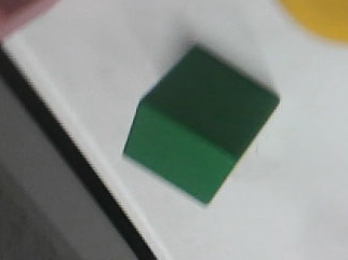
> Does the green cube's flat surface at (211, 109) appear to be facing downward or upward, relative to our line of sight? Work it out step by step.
Normal (right, down, forward): (0.19, -0.56, -0.80)
Result: up
